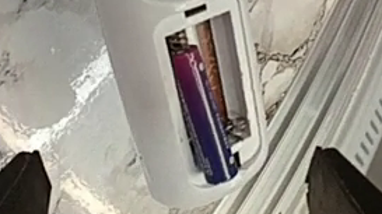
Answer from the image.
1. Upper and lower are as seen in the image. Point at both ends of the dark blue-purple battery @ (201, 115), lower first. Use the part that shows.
(221, 183) and (181, 48)
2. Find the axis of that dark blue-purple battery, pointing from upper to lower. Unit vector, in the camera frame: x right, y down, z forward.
(0.26, 0.88, 0.39)
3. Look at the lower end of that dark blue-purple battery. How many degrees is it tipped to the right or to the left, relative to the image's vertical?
16° to the right.
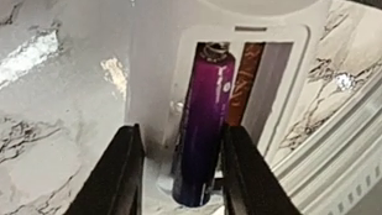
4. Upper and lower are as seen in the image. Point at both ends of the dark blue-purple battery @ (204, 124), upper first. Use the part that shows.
(216, 42) and (190, 207)
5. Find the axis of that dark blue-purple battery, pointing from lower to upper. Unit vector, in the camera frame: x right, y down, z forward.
(0.11, -0.81, -0.58)
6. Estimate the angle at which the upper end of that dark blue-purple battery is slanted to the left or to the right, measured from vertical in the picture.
9° to the right.
